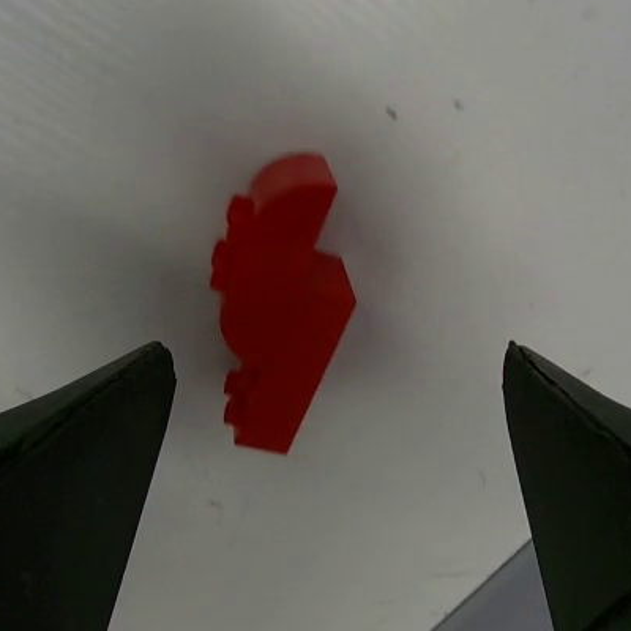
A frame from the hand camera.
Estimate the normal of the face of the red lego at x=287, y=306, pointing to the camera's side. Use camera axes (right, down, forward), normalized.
(0.12, 0.49, -0.86)
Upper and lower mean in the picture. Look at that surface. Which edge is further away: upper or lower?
the lower edge
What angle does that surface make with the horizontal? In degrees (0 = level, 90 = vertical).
1°
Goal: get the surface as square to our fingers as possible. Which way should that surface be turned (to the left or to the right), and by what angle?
turn it to the left by 12°
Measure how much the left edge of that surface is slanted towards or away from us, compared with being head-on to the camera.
towards us by 5°
